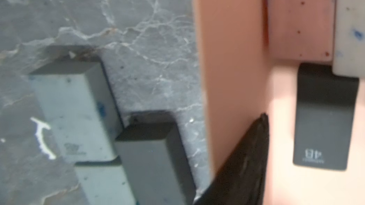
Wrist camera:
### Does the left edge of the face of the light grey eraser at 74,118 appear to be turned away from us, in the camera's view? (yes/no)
yes

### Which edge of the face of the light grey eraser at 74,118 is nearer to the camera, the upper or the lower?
upper

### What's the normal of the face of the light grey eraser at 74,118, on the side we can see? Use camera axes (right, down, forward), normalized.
(-0.51, 0.53, -0.68)

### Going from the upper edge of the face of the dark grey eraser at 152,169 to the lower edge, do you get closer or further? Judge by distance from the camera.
further

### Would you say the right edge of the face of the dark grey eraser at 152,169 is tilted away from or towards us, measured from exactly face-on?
towards

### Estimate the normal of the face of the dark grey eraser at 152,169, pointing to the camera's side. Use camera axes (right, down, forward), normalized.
(-0.43, 0.58, -0.70)

